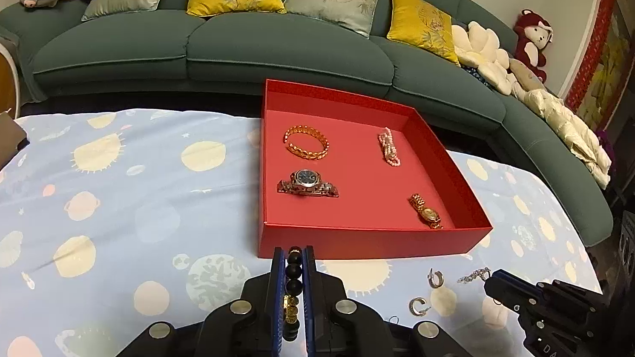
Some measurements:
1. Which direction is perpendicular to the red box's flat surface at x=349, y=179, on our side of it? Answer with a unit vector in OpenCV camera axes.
x=0.26, y=-0.70, z=-0.67
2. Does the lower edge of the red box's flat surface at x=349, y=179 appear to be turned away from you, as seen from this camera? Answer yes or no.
no
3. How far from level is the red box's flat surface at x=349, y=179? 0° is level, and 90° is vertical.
0 degrees
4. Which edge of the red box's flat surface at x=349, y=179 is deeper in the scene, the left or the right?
the right edge
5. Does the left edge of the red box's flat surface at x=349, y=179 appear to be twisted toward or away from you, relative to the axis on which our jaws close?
toward me
